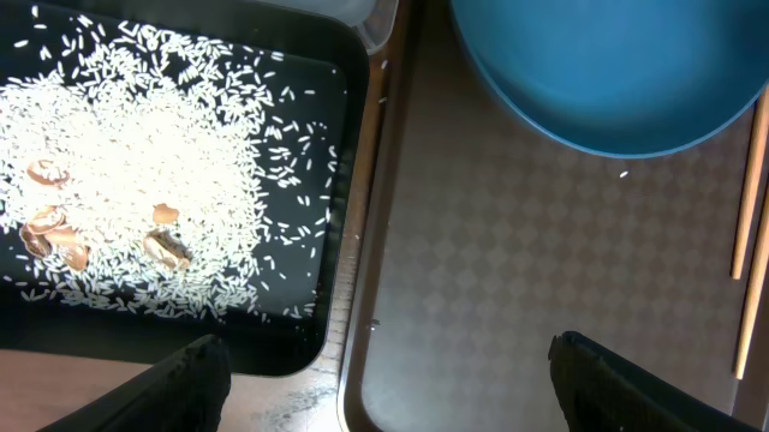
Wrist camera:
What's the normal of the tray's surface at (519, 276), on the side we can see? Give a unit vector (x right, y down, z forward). [0.10, 0.06, -0.99]
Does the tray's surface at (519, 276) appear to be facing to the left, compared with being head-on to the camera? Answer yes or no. no
